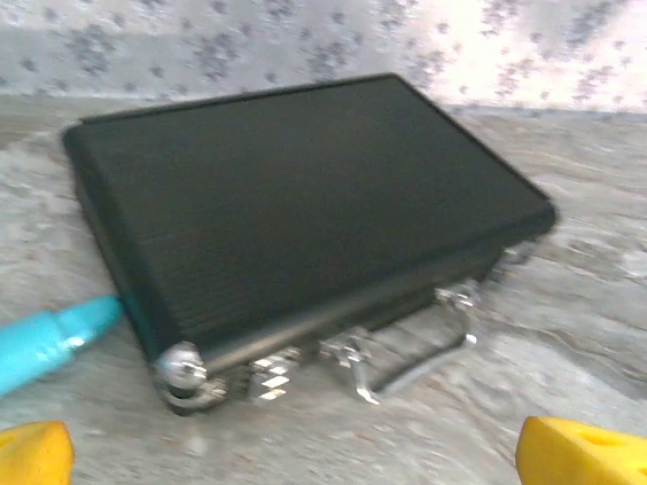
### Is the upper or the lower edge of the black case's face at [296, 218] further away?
Upper

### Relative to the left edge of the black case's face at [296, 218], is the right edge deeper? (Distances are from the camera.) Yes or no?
Yes

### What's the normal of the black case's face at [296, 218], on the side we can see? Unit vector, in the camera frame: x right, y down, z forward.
x=0.22, y=-0.67, z=-0.71

